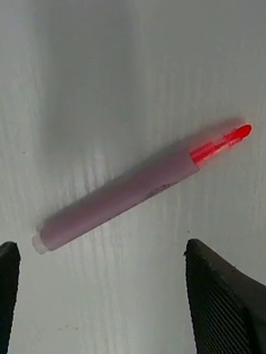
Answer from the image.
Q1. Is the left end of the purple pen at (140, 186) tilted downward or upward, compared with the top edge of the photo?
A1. Down.

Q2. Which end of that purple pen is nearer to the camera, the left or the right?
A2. The right end.

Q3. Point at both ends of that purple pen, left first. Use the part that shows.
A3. (33, 244) and (251, 126)

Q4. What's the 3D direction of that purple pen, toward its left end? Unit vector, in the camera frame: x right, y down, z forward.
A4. x=-0.86, y=0.47, z=0.19

